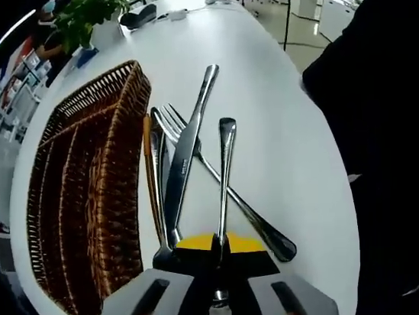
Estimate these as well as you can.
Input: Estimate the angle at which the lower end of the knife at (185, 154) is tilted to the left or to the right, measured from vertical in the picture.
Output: Left by 16°.
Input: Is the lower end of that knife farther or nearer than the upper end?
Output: Nearer.
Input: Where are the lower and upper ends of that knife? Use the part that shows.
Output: (163, 245) and (214, 64)
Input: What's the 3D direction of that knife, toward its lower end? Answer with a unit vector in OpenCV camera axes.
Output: (-0.19, 0.90, -0.39)
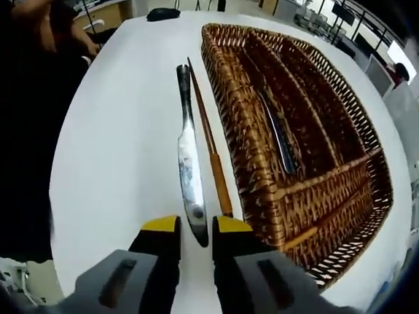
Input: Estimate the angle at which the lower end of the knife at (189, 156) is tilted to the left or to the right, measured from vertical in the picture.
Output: Right by 5°.
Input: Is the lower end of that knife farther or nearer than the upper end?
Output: Nearer.
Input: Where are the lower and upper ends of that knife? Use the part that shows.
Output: (198, 247) and (182, 65)
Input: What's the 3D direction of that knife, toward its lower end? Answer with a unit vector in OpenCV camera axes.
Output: (0.13, 0.92, -0.36)
